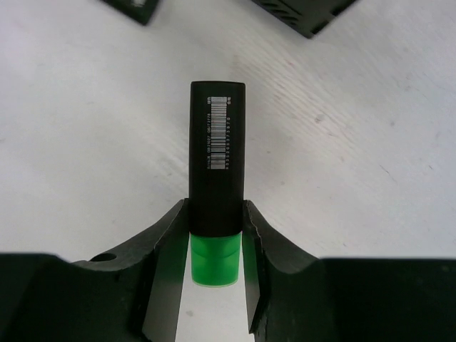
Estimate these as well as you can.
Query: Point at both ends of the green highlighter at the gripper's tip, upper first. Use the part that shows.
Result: (224, 81) and (210, 286)
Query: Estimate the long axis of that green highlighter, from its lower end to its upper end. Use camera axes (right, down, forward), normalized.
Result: [0.08, -0.96, -0.28]
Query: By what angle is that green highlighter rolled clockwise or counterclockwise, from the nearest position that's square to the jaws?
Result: 5 degrees clockwise
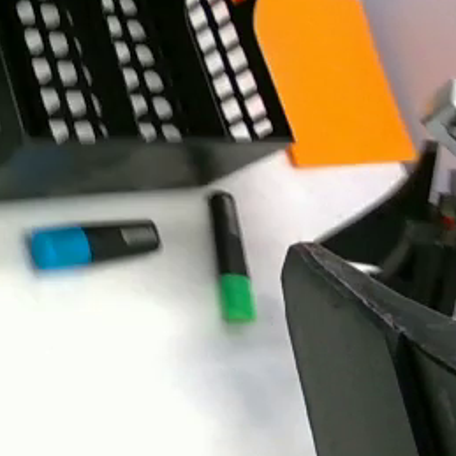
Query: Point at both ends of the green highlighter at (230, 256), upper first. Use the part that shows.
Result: (219, 191) and (241, 324)
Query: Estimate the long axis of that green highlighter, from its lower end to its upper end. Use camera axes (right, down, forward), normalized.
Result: [-0.15, -0.93, 0.34]
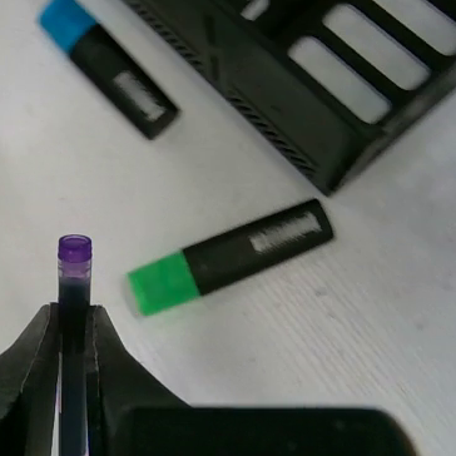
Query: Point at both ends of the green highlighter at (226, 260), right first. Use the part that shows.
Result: (327, 217) and (134, 298)
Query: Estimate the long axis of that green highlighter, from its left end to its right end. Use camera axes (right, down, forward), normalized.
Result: [0.91, -0.40, 0.08]
